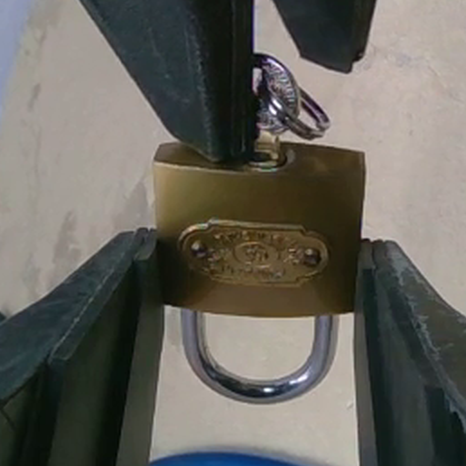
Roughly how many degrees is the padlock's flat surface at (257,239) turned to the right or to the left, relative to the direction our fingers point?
to the left by 4 degrees
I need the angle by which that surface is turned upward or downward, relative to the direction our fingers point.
upward by 29 degrees
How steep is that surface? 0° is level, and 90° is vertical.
57 degrees
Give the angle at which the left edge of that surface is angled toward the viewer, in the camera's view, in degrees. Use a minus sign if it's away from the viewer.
-7
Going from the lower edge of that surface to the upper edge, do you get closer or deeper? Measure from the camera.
closer
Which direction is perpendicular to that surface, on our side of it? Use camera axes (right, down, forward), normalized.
x=-0.13, y=0.45, z=-0.88
